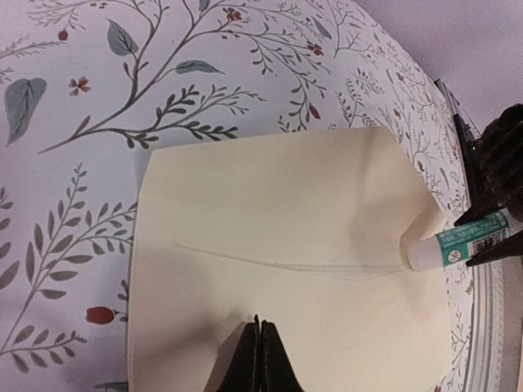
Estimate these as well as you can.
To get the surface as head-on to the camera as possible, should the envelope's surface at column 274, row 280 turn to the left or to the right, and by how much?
Turn it left by 32°.
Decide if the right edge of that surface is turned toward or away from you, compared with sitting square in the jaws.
Away.
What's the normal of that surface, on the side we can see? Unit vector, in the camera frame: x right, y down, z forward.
[0.49, -0.33, -0.81]
